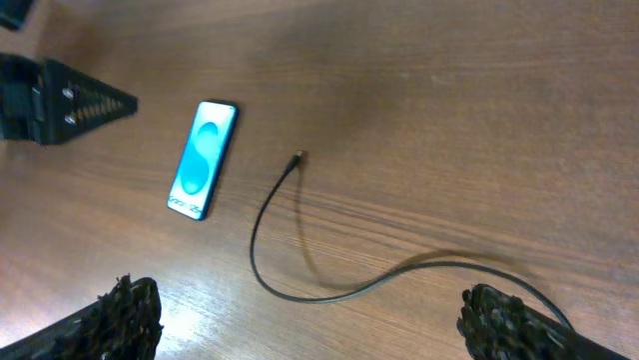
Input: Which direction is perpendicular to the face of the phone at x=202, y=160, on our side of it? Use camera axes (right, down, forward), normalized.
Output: (-0.46, -0.20, -0.87)
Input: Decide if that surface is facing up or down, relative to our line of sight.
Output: Up.
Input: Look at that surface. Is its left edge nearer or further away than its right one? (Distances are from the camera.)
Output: Further away.
